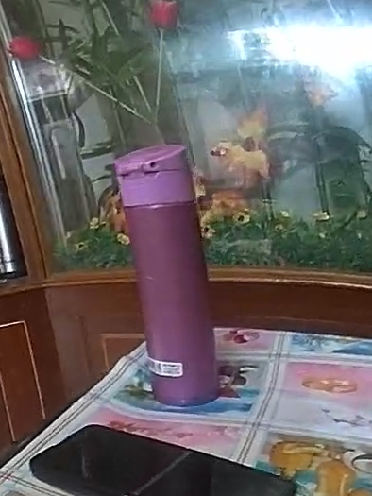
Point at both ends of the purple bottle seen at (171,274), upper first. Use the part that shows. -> (147,146) and (186,405)
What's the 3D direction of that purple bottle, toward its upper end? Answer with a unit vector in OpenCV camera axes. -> x=-0.10, y=-0.99, z=-0.10
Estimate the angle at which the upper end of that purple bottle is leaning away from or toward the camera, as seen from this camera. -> 9 degrees toward
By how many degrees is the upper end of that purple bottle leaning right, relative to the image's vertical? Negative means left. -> -9
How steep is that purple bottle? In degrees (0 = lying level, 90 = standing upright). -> 87 degrees
